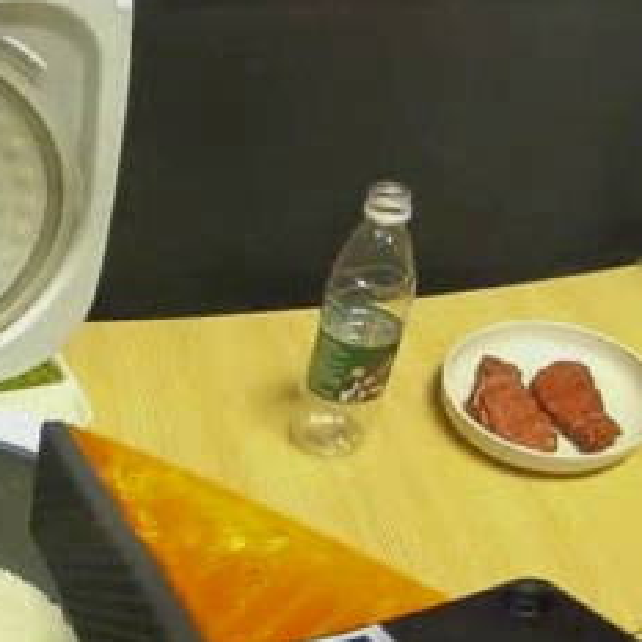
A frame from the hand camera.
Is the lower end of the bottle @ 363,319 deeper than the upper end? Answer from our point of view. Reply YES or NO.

YES

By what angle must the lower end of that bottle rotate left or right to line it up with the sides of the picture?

Turn it 15° right.

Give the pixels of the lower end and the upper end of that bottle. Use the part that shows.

320,453 and 395,182

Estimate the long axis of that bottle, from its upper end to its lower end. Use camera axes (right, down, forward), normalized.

(-0.18, 0.88, 0.44)

